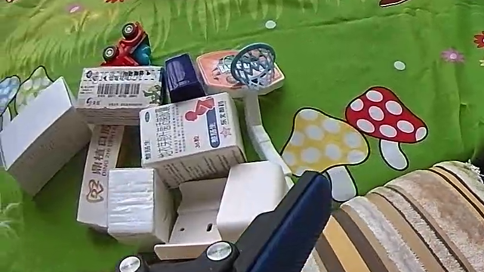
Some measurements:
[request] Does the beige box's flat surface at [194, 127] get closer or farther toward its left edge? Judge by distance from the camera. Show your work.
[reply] Normal (right, down, forward): (-0.15, -0.48, -0.86)
Result: Farther.
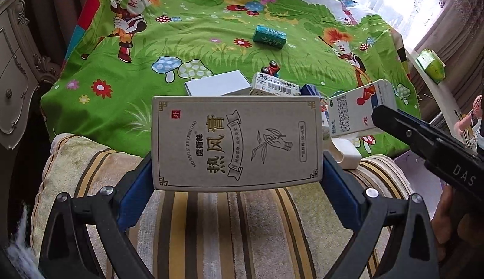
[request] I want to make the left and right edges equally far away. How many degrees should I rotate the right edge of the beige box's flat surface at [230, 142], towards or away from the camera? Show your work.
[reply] Normal (right, down, forward): (0.13, 0.01, -0.99)
Result: Turn it towards the camera by 4 deg.
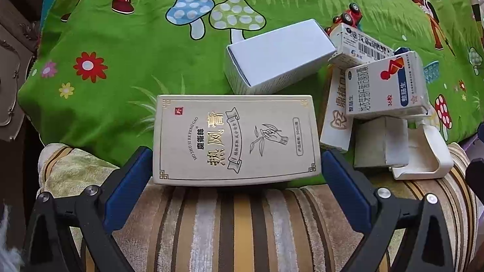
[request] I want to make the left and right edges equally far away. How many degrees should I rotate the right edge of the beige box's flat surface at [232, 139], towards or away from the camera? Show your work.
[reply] Normal (right, down, forward): (0.15, -0.16, -0.97)
Result: Turn it towards the camera by 6 deg.
